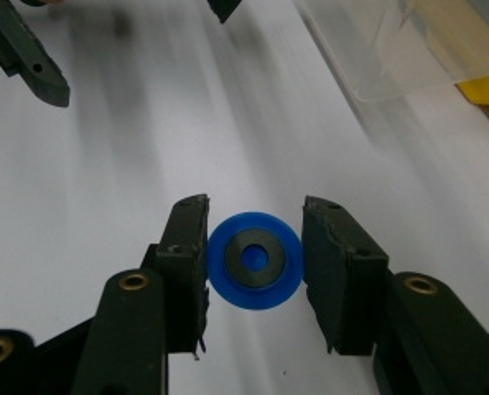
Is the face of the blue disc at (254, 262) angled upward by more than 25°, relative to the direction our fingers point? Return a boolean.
True
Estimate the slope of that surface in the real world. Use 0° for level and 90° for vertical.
8°.
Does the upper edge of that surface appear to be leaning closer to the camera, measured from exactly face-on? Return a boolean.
False
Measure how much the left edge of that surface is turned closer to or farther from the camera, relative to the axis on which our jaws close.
0°.
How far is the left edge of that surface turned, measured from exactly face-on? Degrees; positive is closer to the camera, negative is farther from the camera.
5
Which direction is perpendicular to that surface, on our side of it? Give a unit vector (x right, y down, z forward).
[0.06, -0.37, -0.93]
